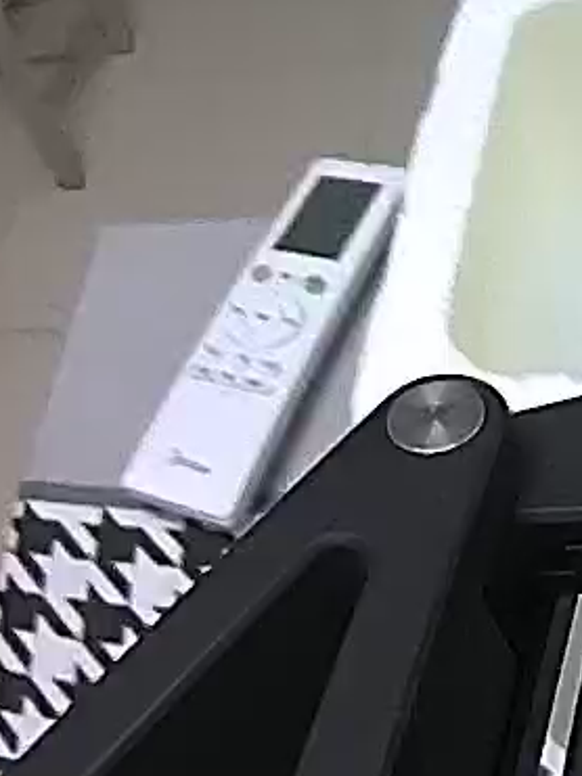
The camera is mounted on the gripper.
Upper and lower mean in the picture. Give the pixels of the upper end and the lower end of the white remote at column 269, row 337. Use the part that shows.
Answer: column 376, row 153 and column 173, row 521
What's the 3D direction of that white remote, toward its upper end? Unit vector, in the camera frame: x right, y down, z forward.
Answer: [0.43, -0.74, 0.52]
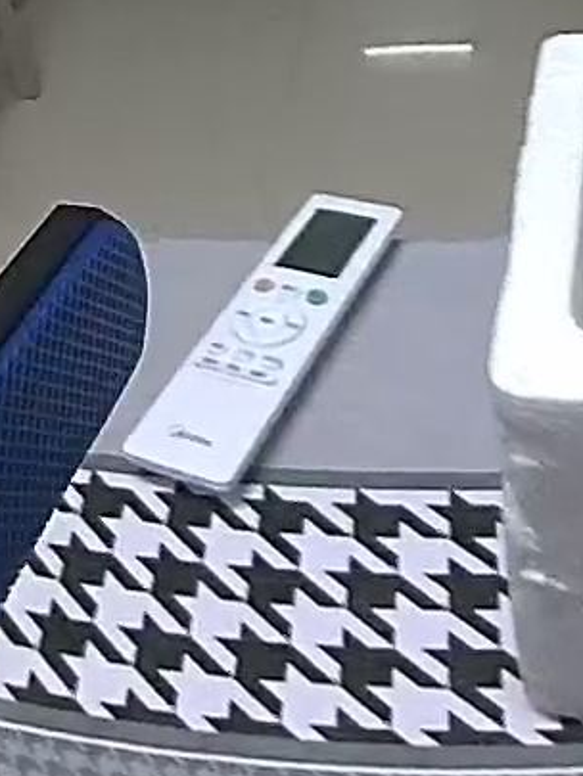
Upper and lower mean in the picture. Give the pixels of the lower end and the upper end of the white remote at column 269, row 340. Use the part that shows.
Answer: column 169, row 489 and column 371, row 190
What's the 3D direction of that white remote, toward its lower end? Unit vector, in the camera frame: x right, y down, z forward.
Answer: [-0.42, 0.67, -0.61]
